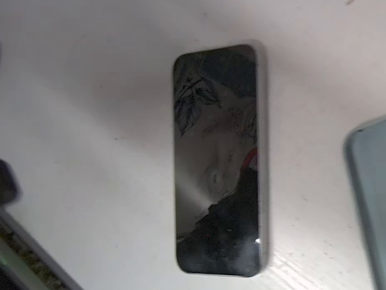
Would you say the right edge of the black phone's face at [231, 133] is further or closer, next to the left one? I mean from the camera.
Closer.
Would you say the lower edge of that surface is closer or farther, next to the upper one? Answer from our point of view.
Closer.
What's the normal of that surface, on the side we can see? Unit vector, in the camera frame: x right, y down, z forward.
x=-0.68, y=-0.14, z=-0.72
